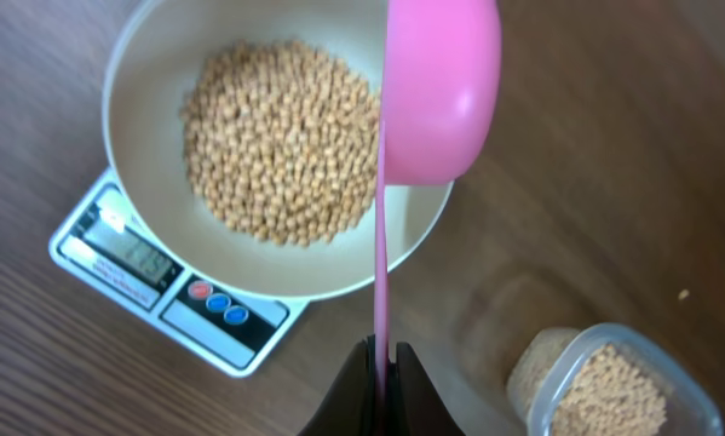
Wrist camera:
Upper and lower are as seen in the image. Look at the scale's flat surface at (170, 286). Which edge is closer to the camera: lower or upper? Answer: the upper edge
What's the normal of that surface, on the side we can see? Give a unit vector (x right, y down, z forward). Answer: (0.12, 0.12, -0.98)
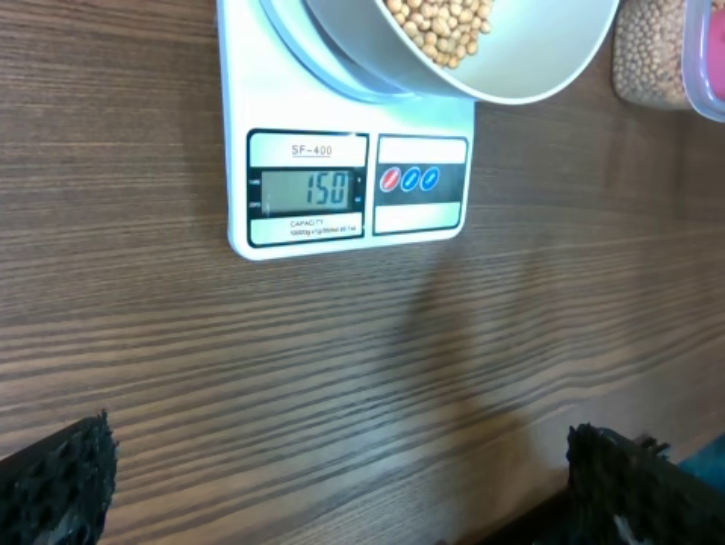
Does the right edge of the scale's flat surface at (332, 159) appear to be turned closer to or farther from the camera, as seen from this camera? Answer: farther from the camera
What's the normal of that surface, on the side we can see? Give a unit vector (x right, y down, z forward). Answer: (0.56, 0.24, -0.79)
